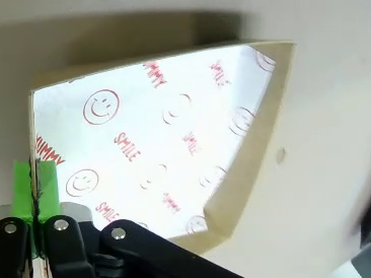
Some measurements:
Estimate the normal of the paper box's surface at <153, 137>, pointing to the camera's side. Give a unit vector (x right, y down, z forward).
(0.47, 0.53, -0.70)
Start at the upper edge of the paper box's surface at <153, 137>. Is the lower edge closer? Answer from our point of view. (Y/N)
N
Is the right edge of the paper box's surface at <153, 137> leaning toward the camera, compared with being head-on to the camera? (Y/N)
N
